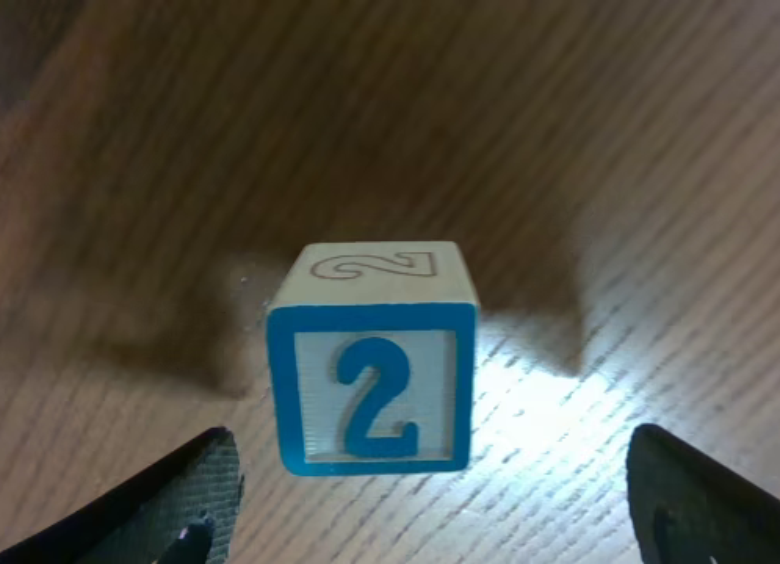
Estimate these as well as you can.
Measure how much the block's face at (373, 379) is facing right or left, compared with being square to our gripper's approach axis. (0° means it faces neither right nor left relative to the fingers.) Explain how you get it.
Normal (right, down, forward): [-0.03, 0.33, -0.94]
Fingers: [0.07, -0.42, 0.91]
Result: 3 degrees right
